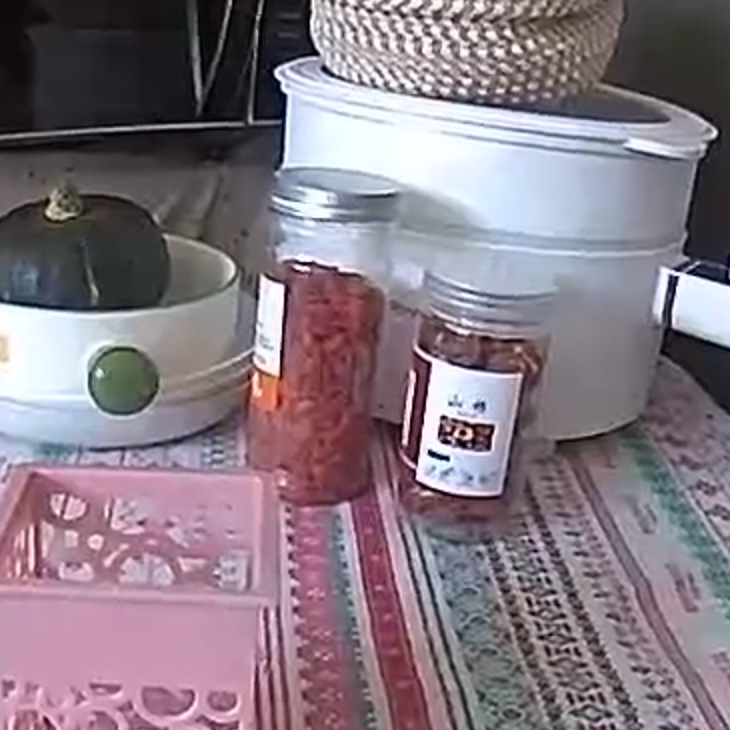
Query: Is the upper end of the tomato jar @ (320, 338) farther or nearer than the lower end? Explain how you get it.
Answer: Ends: upper (334, 169); lower (307, 508)
Axis, lower to upper (right, down, forward): [0.09, -0.96, -0.26]
Result: nearer
